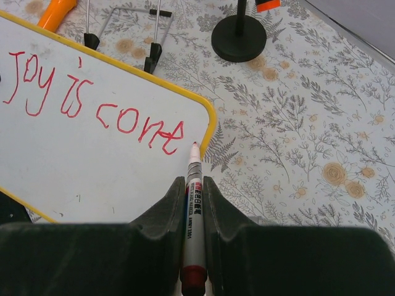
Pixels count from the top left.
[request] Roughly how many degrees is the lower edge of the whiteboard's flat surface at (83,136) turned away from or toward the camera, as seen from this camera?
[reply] 10° away from the camera
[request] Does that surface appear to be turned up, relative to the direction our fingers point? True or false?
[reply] true
